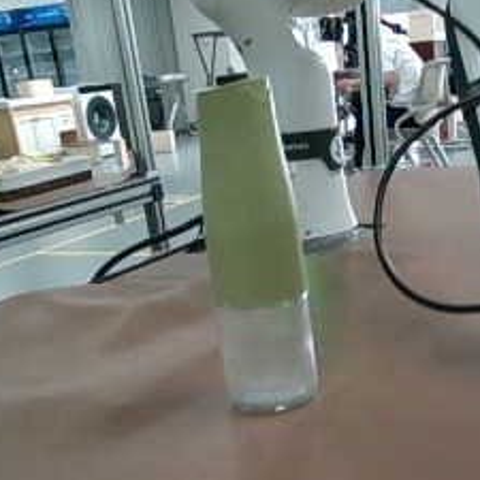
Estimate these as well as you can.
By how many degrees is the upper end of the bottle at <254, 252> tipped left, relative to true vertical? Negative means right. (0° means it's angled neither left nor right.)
-1
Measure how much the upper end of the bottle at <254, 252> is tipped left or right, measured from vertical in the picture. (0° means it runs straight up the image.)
6 degrees left
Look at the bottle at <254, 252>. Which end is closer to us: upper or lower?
the upper end
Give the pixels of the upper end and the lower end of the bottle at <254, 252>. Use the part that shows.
<236, 80> and <271, 413>
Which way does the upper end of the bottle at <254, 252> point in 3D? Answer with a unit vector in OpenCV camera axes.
x=-0.10, y=-0.98, z=-0.16
